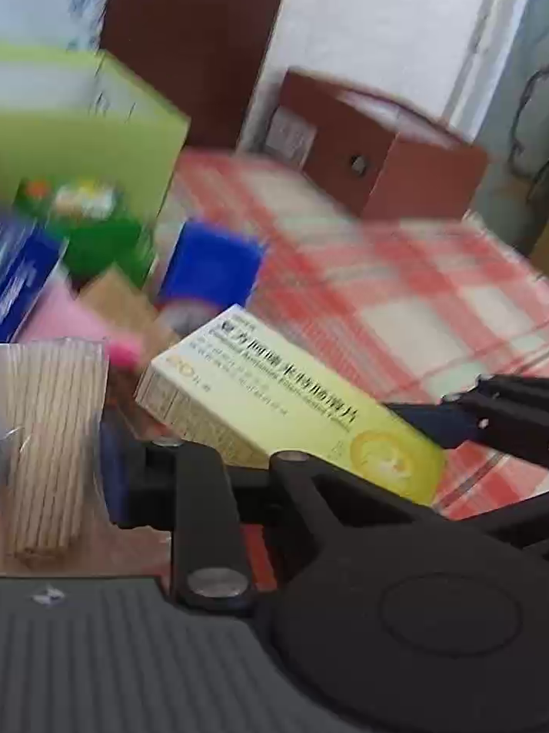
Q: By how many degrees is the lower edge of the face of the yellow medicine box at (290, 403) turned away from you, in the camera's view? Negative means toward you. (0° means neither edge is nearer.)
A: -43
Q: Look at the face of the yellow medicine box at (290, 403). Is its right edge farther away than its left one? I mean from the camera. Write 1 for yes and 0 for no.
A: 1
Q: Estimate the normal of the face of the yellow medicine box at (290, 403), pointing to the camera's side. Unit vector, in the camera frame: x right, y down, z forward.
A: x=0.34, y=-0.68, z=-0.65
